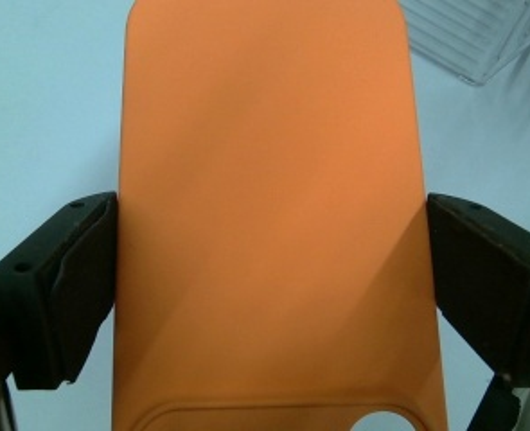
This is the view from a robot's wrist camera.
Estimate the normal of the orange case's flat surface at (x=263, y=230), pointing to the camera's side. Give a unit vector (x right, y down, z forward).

(0.06, -0.18, -0.98)

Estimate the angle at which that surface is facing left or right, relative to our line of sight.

Right by 3°.

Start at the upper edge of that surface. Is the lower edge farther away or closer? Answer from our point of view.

Closer.

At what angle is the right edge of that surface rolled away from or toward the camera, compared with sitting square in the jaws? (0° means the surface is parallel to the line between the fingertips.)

Away from the camera by 1°.

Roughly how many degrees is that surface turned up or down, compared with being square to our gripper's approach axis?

Up by 28°.

